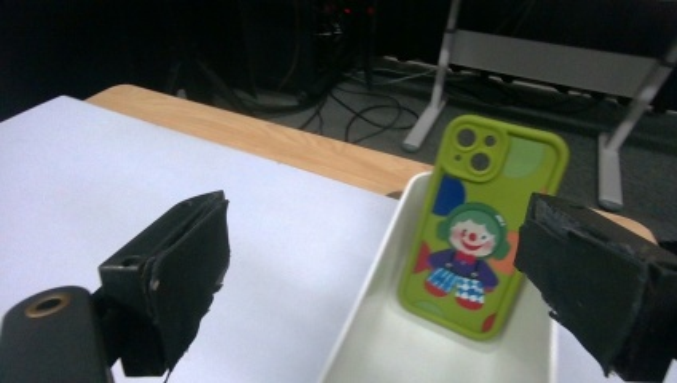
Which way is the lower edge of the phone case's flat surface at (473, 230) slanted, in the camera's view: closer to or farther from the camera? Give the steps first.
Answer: Normal (right, down, forward): x=-0.39, y=0.17, z=-0.90
Result: Farther
